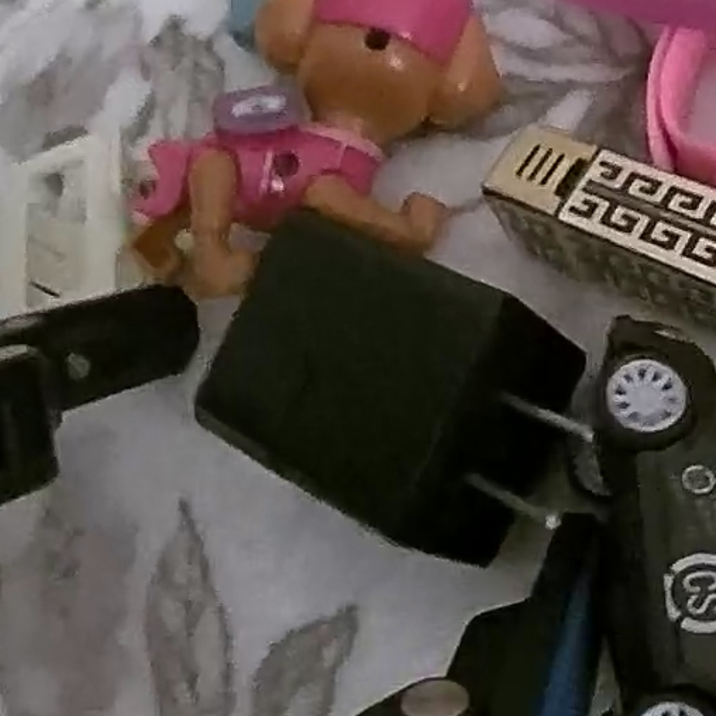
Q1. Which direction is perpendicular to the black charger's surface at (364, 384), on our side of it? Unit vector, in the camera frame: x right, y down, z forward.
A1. (-0.57, -0.21, -0.79)

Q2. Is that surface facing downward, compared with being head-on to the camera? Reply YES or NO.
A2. NO

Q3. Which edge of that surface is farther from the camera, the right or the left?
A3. The left edge

